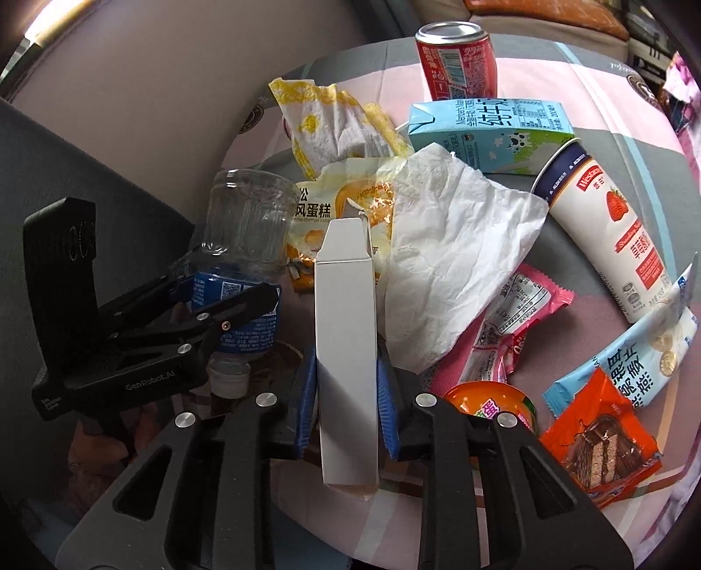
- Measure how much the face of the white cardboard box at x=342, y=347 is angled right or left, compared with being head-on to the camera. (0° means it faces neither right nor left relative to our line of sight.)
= 6 degrees left
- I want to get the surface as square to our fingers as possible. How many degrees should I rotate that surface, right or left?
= Turn it 6 degrees right
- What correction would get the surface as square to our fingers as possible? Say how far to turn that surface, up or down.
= Turn it 24 degrees down
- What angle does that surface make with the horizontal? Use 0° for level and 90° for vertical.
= 22 degrees
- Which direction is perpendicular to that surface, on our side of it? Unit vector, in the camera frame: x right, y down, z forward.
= x=-0.08, y=-0.14, z=-0.99
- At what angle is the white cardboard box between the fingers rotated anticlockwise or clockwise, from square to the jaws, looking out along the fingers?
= 2 degrees anticlockwise
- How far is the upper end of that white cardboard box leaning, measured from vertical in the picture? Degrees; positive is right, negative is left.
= -2
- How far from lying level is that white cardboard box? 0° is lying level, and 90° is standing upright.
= 9 degrees
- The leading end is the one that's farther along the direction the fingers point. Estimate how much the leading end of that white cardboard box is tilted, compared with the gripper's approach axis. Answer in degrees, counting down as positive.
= -66
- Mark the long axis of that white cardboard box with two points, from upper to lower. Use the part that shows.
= x=342, y=214 and x=350, y=486
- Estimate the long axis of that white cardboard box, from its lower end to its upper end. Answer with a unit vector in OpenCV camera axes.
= x=-0.03, y=-0.99, z=0.15
